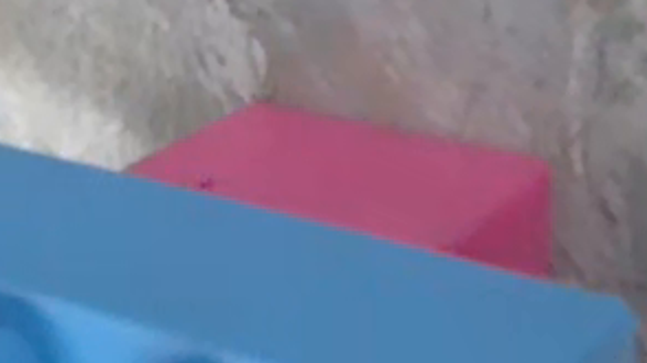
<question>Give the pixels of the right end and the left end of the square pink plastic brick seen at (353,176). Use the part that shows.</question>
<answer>(559,222) and (142,129)</answer>
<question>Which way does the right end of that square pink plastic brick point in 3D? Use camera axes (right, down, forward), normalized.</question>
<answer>[0.83, 0.18, -0.53]</answer>
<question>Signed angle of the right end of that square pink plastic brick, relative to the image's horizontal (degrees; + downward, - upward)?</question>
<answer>13</answer>
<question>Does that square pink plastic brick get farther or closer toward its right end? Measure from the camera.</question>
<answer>closer</answer>
